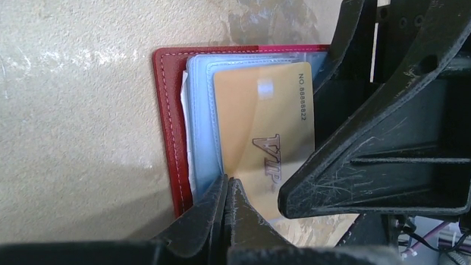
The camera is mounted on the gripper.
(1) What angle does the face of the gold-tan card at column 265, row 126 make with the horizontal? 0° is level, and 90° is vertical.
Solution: 30 deg
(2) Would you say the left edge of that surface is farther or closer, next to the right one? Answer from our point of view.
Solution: closer
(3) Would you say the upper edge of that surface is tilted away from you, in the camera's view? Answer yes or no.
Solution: no
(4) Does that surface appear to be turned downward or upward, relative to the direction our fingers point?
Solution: up
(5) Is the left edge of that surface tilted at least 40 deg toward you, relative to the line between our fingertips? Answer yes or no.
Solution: no
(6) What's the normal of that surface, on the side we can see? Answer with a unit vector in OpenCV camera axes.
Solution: x=0.29, y=0.22, z=-0.93
